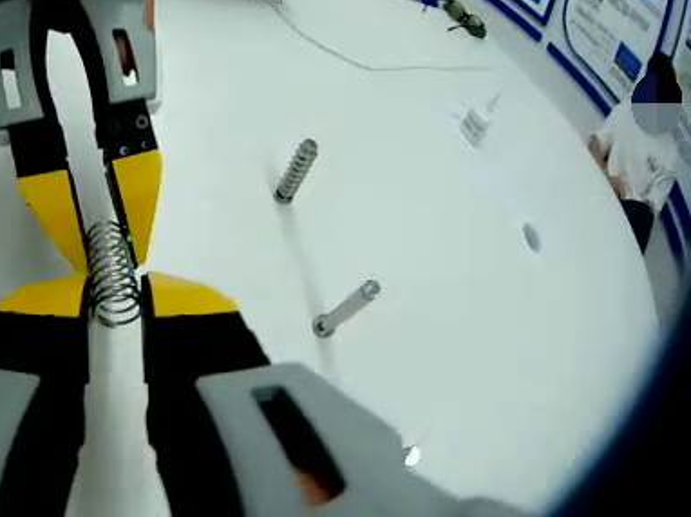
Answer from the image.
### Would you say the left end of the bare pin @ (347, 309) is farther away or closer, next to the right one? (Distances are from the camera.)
farther away

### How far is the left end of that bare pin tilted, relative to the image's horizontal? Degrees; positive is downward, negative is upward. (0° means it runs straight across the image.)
38

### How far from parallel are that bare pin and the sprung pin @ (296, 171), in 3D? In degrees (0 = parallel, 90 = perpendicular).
1°

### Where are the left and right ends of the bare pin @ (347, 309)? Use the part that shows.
(314, 333) and (378, 283)

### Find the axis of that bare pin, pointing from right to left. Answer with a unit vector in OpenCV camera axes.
[-0.48, 0.49, 0.73]

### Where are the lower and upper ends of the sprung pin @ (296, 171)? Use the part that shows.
(278, 202) and (312, 139)

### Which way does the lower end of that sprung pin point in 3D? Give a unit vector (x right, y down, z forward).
[-0.49, 0.51, 0.71]

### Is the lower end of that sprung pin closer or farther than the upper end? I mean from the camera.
farther

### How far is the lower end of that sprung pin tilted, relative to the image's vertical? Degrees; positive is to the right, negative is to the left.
-29

